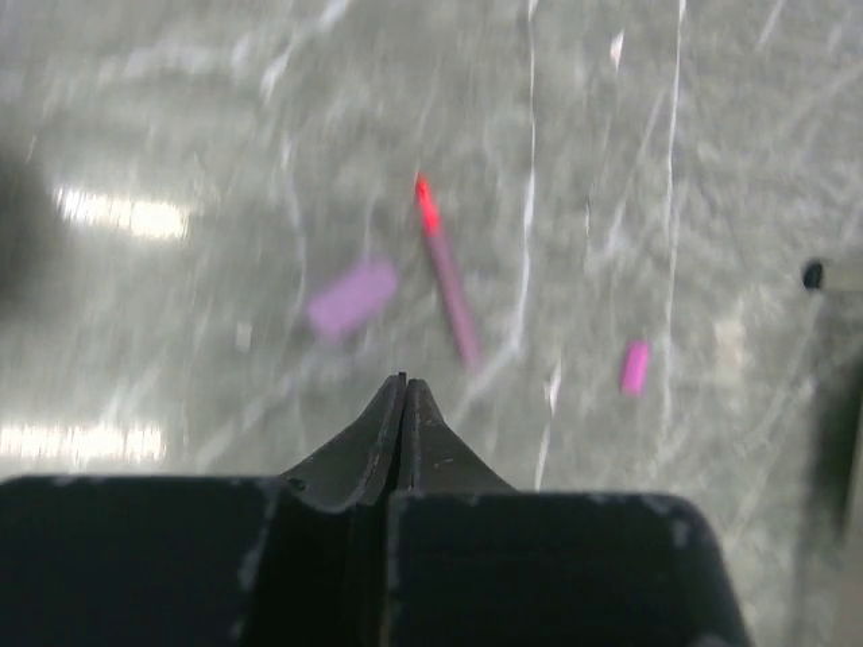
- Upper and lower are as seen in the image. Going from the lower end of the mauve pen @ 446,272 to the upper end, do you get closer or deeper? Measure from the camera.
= closer
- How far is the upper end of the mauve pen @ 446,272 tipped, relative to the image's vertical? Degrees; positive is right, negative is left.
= -16
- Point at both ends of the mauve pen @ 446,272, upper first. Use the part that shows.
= 417,175 and 474,367
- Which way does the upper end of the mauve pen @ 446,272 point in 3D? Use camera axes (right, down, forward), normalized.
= [-0.28, -0.91, -0.30]
